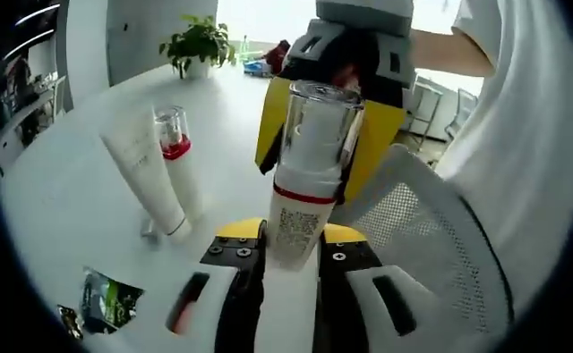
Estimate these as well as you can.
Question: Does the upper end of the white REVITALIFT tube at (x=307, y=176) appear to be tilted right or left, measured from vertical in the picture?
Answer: Right.

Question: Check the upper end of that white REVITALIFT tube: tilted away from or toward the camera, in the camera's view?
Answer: Toward.

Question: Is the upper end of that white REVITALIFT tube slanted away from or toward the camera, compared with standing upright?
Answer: Away.

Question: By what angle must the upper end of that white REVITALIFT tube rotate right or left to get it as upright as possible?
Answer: Turn it 1 deg right.

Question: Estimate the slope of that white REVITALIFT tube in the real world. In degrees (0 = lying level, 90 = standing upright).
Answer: 77 deg.

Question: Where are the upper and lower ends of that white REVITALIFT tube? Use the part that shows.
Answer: (x=326, y=84) and (x=283, y=266)

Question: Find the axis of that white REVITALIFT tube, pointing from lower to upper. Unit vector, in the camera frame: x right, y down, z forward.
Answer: (0.15, -0.86, -0.50)

